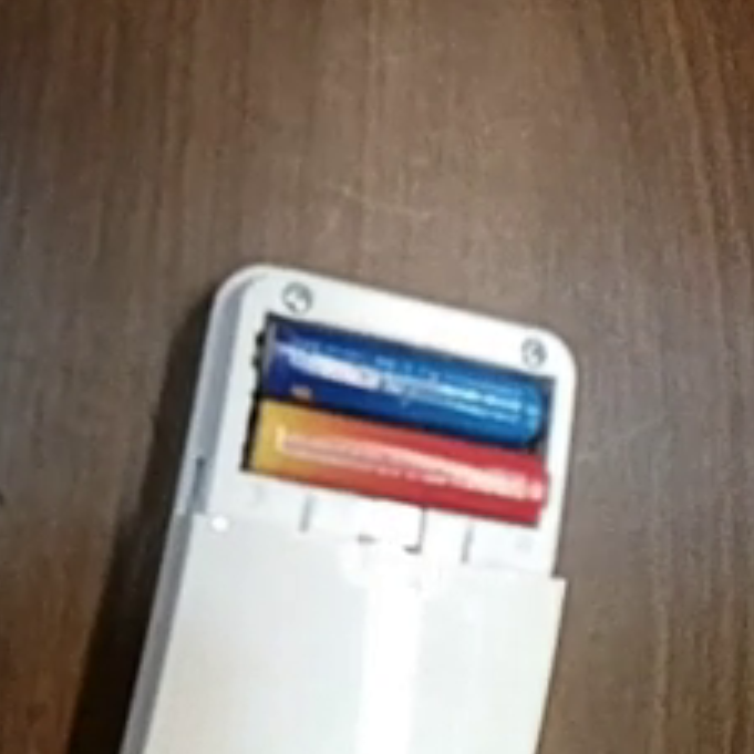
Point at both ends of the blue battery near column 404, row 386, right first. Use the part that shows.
column 548, row 417 and column 260, row 356
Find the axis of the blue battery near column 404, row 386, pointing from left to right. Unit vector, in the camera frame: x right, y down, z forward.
(0.91, 0.19, 0.37)
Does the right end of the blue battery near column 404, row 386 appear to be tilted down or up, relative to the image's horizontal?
down
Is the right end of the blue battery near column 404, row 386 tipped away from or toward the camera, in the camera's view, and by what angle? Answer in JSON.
{"direction": "away", "degrees": 24}
